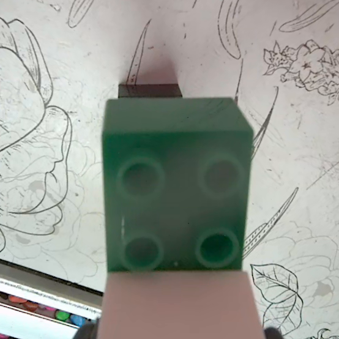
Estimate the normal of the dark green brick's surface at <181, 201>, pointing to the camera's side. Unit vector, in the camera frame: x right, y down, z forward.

x=0.06, y=0.42, z=-0.90

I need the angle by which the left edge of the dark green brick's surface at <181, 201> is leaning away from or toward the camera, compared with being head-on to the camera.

6 degrees toward

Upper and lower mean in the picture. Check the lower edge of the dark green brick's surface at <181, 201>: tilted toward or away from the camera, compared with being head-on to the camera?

Away

